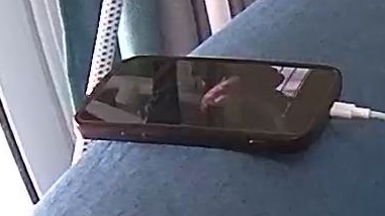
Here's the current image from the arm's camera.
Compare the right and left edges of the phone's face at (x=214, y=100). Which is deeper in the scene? Left.
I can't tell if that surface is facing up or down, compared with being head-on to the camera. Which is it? Up.
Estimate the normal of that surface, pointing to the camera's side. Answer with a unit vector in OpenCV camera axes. x=-0.17, y=-0.82, z=-0.55
